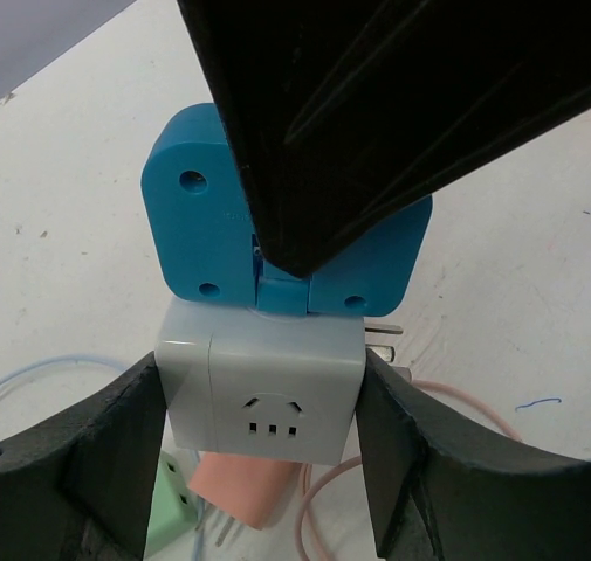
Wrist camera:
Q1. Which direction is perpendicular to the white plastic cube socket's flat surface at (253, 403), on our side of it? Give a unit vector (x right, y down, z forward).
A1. (-0.07, 0.61, -0.79)

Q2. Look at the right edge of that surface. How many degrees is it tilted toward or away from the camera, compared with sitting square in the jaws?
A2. toward by 5 degrees

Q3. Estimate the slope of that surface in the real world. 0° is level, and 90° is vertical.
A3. 69 degrees

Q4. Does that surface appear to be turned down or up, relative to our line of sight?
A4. down

